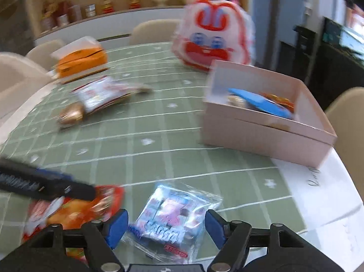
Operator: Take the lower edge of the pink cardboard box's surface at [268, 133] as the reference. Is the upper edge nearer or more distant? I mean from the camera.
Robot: nearer
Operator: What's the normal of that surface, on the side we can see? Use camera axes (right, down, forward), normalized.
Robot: x=-0.23, y=0.58, z=-0.78
